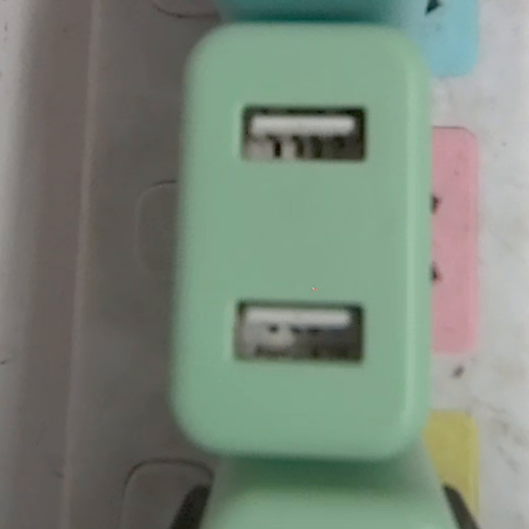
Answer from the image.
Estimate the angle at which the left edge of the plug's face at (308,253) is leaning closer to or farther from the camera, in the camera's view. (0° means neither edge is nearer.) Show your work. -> Normal (right, down, forward): [-0.12, 0.04, -0.99]
Result: Farther by 3°.
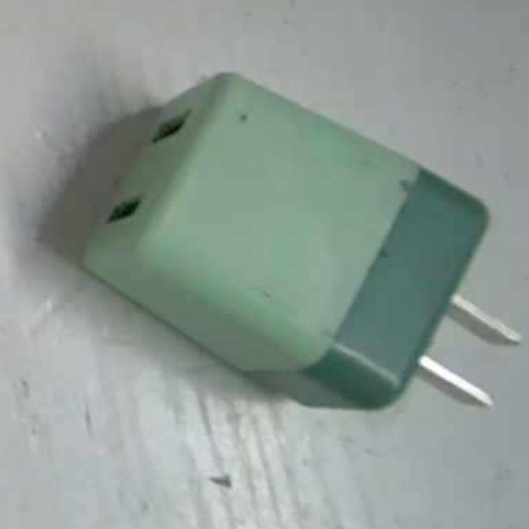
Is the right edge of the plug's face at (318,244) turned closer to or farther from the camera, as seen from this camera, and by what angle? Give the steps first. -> Normal (right, down, forward): [0.44, -0.13, -0.89]
Result: Farther by 29°.
